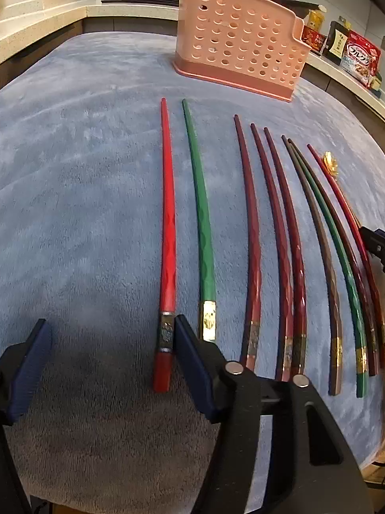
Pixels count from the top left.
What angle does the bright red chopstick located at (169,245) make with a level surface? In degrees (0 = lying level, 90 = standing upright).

0°.

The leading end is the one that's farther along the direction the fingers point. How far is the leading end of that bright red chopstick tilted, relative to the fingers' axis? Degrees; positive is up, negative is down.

50

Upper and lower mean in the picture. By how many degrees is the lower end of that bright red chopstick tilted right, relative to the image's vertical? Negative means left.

0

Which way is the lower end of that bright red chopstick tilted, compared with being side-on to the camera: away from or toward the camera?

Toward.

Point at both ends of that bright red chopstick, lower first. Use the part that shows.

(160,392) and (162,98)

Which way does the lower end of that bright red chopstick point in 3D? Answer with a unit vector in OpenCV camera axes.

[0.03, 0.90, -0.43]

